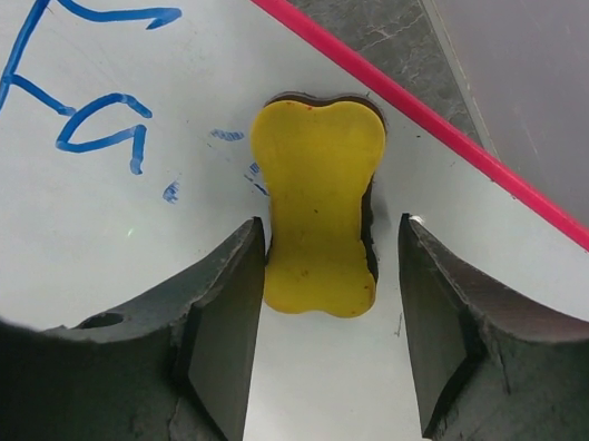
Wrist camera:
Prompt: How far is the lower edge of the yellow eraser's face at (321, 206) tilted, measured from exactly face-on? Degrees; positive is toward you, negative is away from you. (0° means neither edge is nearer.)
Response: -17

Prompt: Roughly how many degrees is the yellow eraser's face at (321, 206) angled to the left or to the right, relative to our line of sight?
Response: To the left by 3°.

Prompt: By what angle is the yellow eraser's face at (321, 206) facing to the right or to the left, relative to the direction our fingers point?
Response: To the left by 2°.

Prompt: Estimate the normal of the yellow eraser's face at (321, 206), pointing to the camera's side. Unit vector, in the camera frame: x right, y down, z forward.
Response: [-0.11, 0.32, -0.94]

